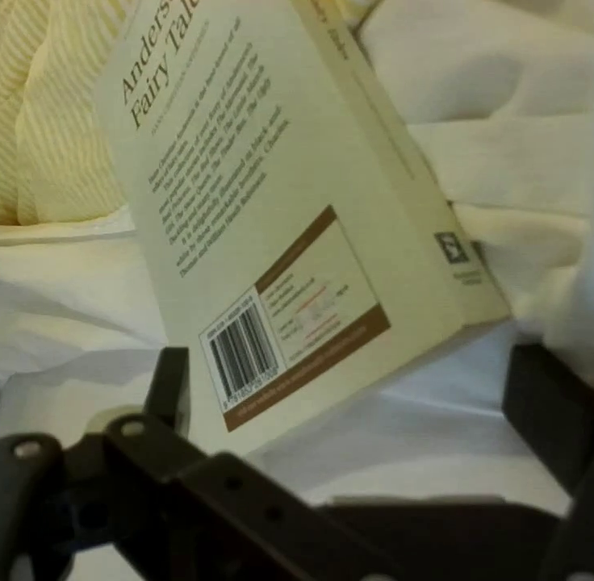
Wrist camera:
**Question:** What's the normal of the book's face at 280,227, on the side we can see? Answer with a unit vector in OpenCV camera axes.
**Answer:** [-0.75, 0.06, -0.66]

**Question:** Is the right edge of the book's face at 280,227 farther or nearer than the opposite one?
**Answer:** Nearer.

